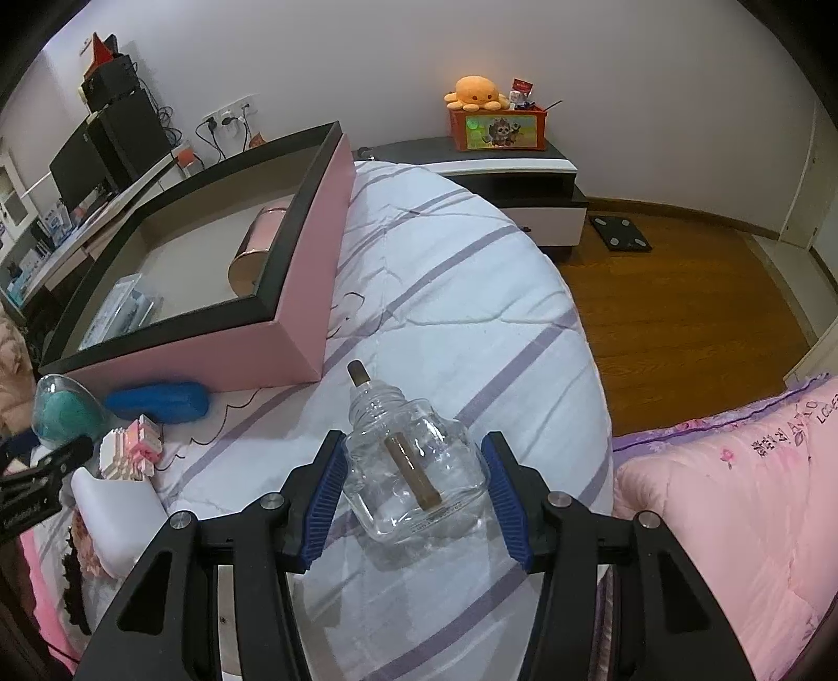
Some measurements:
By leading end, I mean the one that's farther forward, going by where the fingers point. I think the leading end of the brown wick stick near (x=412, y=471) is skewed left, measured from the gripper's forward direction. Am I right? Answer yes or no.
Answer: Yes.
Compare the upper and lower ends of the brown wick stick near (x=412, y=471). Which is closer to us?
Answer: The lower end.
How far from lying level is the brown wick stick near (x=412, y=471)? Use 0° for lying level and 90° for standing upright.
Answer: 3 deg.
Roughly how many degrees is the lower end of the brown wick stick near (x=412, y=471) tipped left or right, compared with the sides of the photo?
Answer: 30 deg right.
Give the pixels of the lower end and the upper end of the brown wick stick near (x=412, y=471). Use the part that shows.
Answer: (x=433, y=508) and (x=391, y=435)
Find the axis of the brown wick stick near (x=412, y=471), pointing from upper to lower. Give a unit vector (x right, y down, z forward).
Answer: (0.47, 0.64, -0.60)
